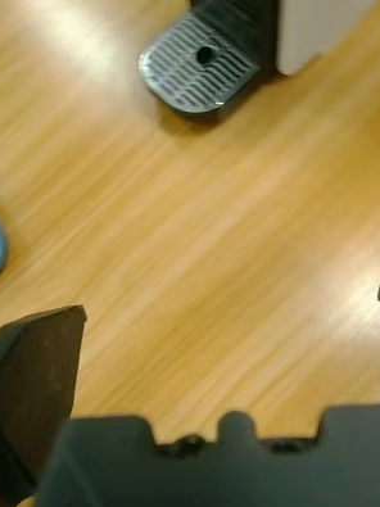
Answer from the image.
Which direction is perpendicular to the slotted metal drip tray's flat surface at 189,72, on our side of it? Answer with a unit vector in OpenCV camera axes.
(-0.14, -0.34, -0.93)
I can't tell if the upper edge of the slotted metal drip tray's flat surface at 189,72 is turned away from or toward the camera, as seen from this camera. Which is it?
away
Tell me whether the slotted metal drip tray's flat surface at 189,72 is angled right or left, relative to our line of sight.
left
